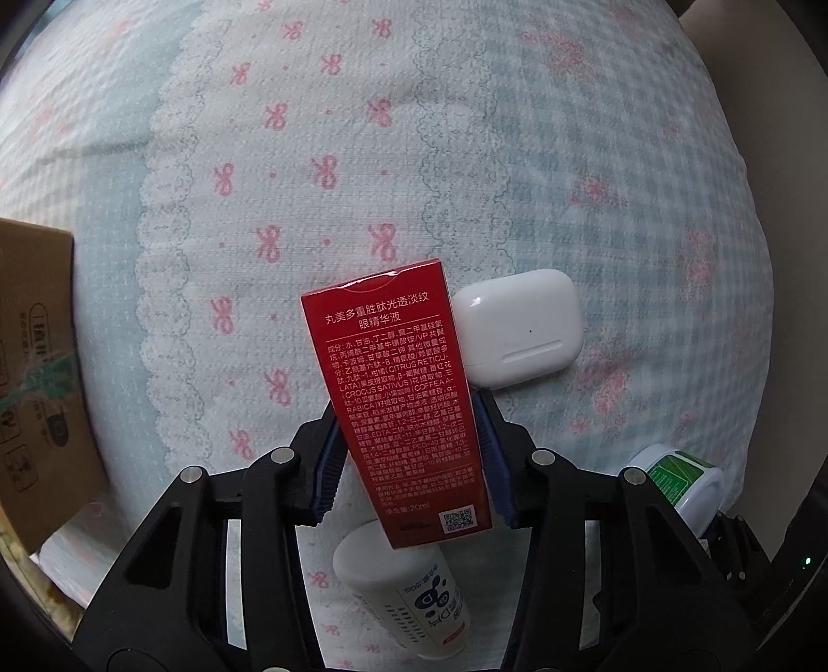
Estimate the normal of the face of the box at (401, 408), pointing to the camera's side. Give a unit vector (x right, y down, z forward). x=0.05, y=0.19, z=-0.98
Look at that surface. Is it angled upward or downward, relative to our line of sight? Downward.
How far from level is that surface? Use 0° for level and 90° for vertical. 4 degrees.
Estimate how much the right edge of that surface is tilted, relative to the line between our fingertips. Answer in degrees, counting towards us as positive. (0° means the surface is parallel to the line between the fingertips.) -2
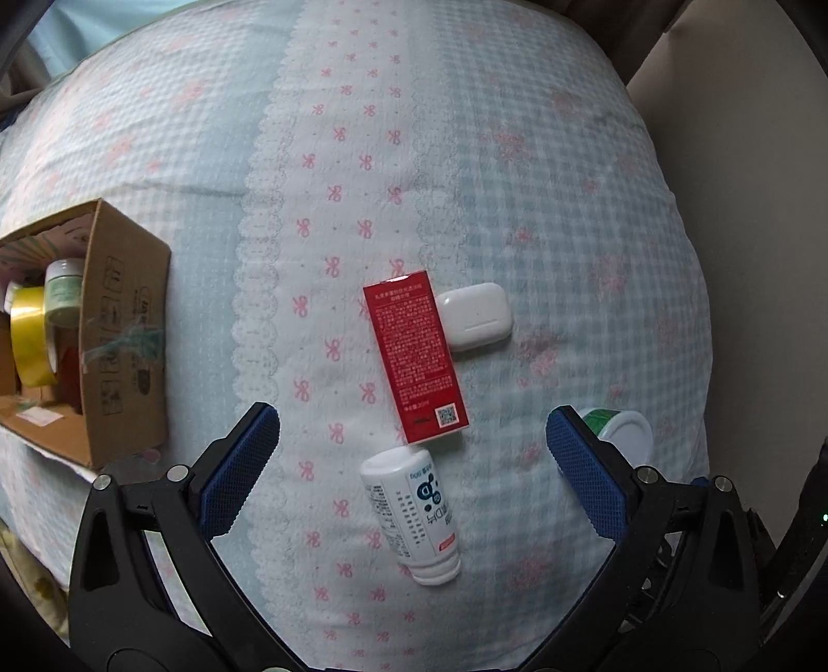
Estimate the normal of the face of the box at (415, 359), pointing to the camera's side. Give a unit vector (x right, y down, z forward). x=0.10, y=-0.02, z=-0.99
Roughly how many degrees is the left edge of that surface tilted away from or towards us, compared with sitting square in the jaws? Towards us by 5 degrees.
